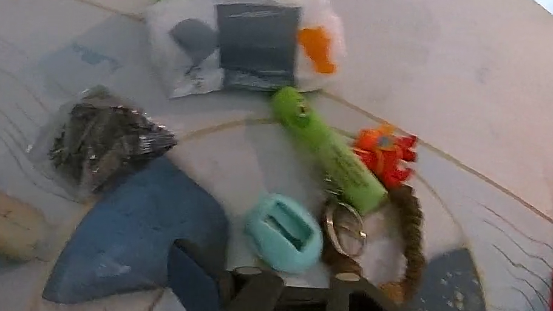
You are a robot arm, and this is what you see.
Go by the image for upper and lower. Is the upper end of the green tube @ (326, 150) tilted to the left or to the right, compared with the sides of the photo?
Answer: left
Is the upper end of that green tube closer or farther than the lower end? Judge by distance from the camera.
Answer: farther
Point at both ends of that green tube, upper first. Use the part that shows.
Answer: (274, 92) and (374, 211)
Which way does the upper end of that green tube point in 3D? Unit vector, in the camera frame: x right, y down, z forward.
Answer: [-0.58, -0.70, 0.42]
